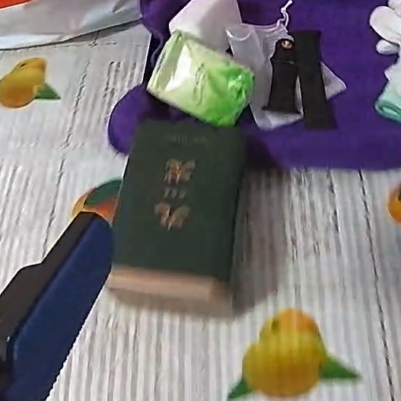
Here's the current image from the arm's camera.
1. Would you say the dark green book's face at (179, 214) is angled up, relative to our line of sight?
yes
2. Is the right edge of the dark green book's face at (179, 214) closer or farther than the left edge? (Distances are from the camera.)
closer
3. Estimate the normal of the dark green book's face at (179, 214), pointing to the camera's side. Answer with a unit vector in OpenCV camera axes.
[-0.12, -0.45, -0.89]
